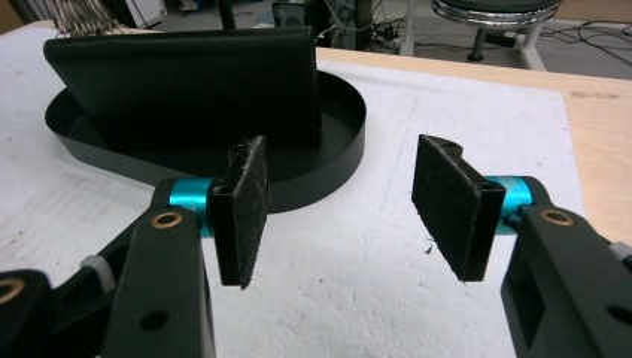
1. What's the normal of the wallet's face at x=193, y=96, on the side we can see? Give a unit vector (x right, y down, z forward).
[-0.06, 0.71, -0.70]
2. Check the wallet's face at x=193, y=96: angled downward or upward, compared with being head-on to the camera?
Down.
